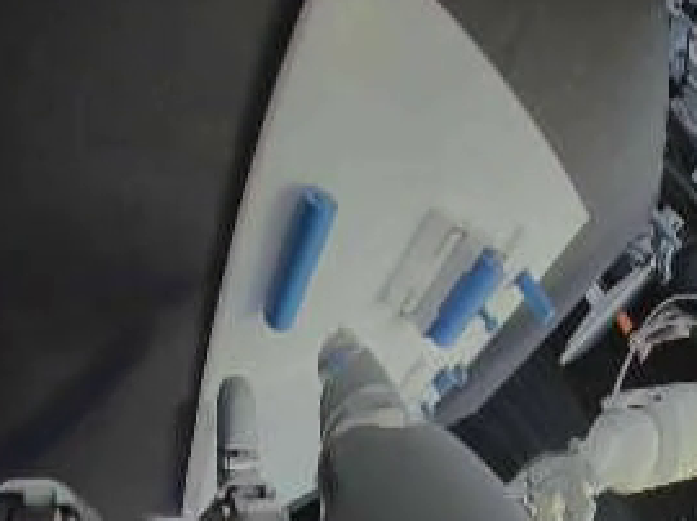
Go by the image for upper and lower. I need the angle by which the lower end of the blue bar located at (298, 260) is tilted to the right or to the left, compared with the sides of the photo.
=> left by 20°
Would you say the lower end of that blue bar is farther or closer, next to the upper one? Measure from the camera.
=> farther
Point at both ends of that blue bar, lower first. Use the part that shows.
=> (275, 329) and (324, 190)
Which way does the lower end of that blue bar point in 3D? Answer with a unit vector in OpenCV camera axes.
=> (-0.44, 0.79, 0.42)
